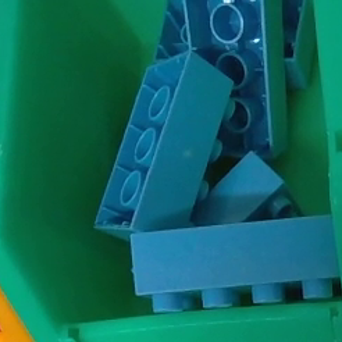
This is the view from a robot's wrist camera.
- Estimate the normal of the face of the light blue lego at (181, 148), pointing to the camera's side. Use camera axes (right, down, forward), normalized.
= (0.51, -0.06, -0.86)
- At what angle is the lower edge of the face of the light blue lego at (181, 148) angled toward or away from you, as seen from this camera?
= toward by 6°
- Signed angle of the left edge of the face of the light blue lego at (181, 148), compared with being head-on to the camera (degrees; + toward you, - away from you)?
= 32
